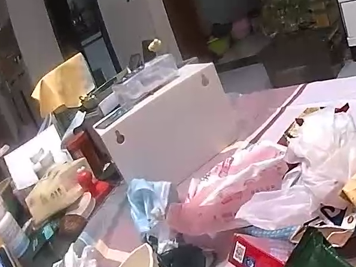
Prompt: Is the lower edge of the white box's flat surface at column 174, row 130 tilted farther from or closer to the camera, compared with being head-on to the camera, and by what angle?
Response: 8° farther

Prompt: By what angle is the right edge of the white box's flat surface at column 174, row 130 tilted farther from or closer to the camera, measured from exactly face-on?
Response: 21° farther

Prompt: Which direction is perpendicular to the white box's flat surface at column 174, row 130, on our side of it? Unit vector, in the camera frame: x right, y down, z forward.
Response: x=0.36, y=0.13, z=-0.92

